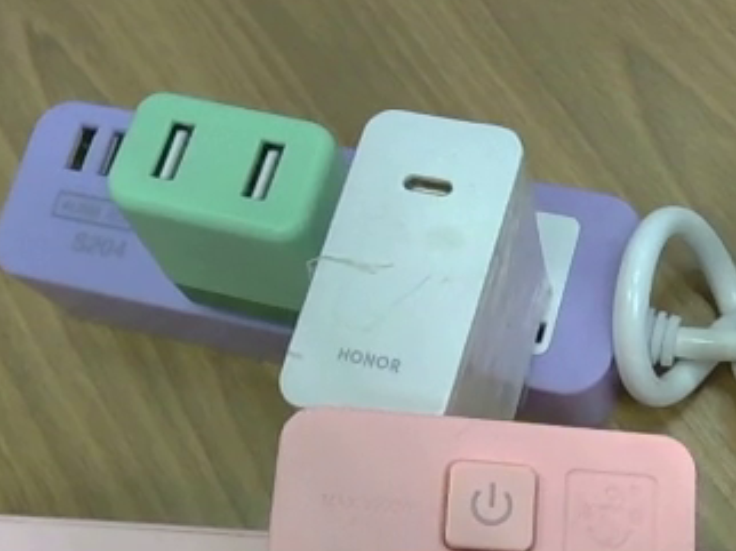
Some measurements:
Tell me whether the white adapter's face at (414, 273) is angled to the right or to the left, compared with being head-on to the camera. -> Left
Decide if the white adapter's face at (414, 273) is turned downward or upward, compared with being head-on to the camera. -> Up
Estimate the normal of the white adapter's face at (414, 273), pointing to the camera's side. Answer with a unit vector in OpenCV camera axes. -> [-0.22, -0.40, -0.89]
